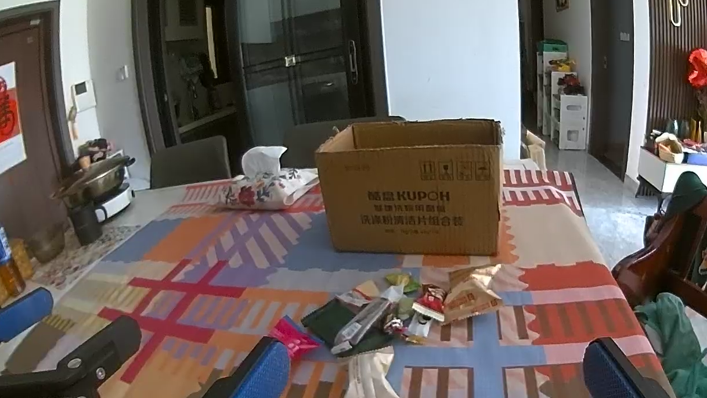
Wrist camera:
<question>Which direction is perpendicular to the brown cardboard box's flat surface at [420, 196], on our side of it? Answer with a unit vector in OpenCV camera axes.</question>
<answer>(-0.33, 0.44, -0.83)</answer>
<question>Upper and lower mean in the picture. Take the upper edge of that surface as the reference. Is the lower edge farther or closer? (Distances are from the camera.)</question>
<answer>farther</answer>
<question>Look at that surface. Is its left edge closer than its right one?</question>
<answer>no</answer>
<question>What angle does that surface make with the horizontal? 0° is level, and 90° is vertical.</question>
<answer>87 degrees</answer>
